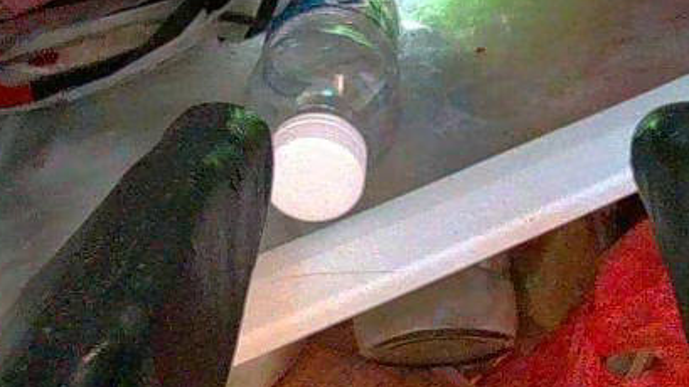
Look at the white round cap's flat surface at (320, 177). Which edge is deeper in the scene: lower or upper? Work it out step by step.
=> Normal (right, down, forward): x=-0.10, y=0.54, z=-0.83
Result: the lower edge
